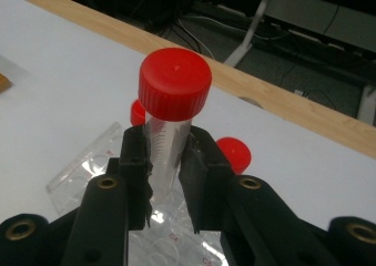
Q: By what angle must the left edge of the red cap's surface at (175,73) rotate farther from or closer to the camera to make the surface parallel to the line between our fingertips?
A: turn it 2 deg farther from the camera
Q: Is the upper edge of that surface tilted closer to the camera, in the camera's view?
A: no
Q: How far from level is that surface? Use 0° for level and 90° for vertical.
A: 7 deg
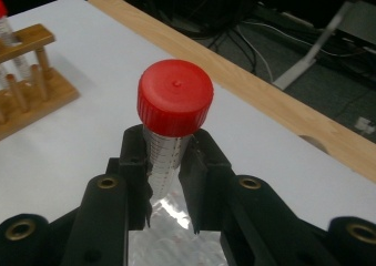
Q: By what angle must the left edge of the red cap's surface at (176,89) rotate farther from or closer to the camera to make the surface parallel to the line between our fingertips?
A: turn it 1 deg farther from the camera
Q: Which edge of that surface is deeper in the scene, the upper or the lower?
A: upper
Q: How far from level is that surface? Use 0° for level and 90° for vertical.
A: 11 deg
